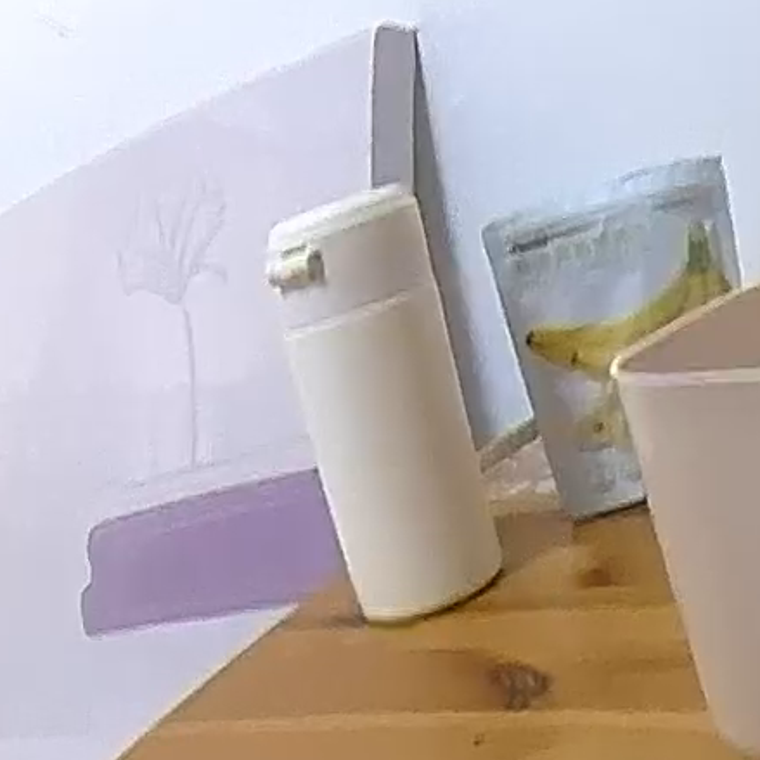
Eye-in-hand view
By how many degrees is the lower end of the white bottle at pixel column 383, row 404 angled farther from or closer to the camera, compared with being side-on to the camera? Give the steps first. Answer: Ends: lower column 437, row 609; upper column 340, row 198
Axis, upper to lower (right, down, forward): [0.27, 0.95, 0.18]
Result: farther from the camera by 12 degrees
